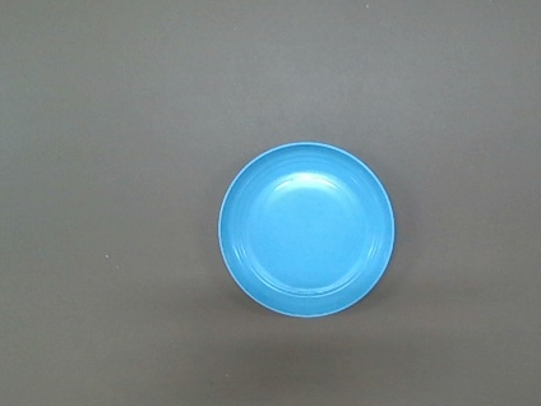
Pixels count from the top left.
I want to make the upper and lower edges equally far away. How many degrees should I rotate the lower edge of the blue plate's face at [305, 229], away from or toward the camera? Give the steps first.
Normal (right, down, forward): x=-0.09, y=0.05, z=-0.99
Result: Turn it toward the camera by 6 deg
